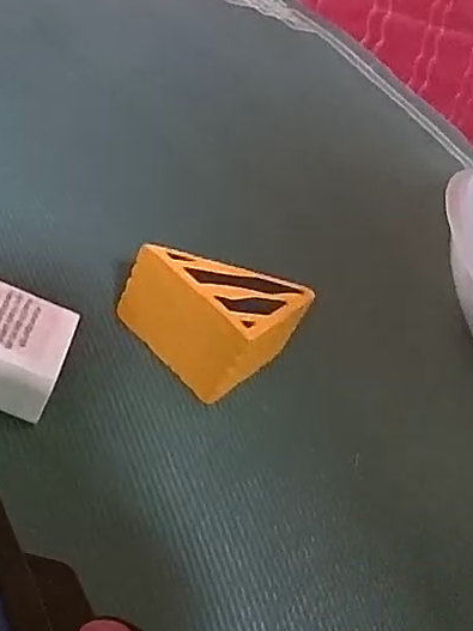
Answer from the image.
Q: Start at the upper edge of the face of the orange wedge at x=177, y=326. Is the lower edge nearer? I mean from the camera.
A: no
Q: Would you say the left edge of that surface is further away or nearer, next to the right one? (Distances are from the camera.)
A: further away
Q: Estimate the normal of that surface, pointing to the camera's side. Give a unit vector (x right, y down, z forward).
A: (-0.55, 0.32, -0.77)
